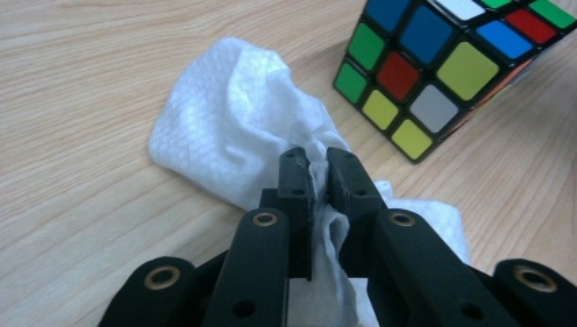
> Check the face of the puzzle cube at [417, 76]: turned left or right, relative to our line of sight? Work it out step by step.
Normal (right, down, forward): [-0.74, 0.47, -0.48]
Result: left
